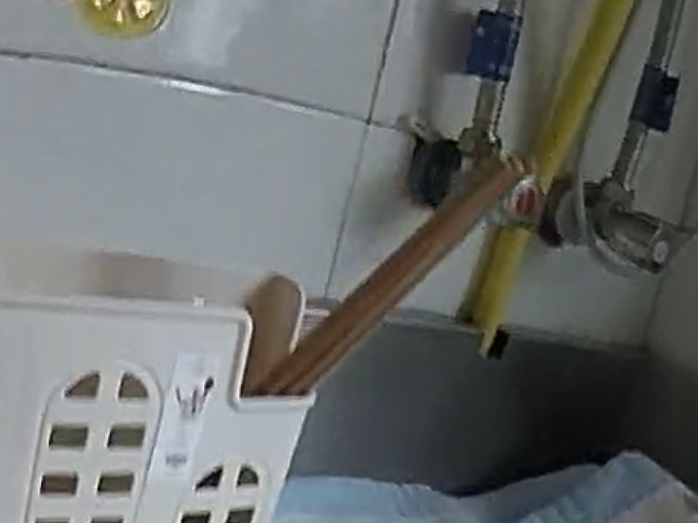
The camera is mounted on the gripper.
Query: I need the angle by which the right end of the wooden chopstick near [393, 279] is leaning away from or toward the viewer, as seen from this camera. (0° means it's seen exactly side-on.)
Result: 22 degrees toward
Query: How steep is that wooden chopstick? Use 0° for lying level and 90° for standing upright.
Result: 60 degrees
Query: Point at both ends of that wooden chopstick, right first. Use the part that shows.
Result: [515, 160] and [272, 400]
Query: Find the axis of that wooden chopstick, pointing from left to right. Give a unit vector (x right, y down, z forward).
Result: [0.63, -0.68, -0.38]
